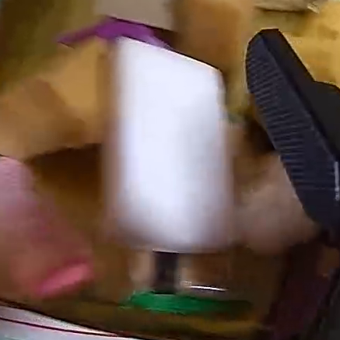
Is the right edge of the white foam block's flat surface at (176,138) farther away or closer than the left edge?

farther away

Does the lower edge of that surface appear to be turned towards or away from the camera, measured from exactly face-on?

towards

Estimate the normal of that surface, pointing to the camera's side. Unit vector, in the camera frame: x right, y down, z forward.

x=0.47, y=-0.38, z=-0.79

